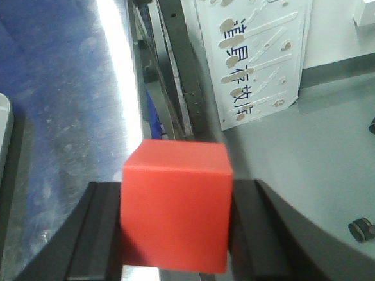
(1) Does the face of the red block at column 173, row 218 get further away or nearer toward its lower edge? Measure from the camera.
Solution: Further away
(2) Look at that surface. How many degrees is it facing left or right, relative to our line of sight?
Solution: Left by 4°
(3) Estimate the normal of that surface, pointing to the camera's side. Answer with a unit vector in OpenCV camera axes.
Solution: (-0.01, 0.24, -0.97)
